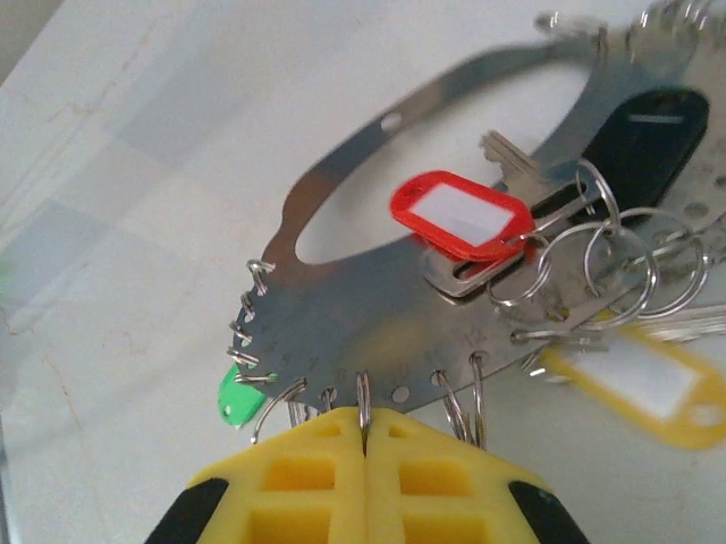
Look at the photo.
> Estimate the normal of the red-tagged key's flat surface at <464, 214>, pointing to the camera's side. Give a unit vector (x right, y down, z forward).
x=-0.42, y=-0.58, z=-0.69
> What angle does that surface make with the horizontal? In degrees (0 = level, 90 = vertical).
18 deg
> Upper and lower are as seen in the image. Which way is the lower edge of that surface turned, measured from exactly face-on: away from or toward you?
toward
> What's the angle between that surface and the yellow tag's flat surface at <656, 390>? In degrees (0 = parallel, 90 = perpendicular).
22 deg
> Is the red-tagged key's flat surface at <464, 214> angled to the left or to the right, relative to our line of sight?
left
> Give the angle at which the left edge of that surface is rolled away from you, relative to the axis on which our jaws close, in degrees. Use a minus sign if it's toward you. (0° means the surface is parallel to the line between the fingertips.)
25
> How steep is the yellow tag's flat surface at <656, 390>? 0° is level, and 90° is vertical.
4 deg
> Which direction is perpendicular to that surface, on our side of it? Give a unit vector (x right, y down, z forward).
x=-0.44, y=-0.24, z=-0.86
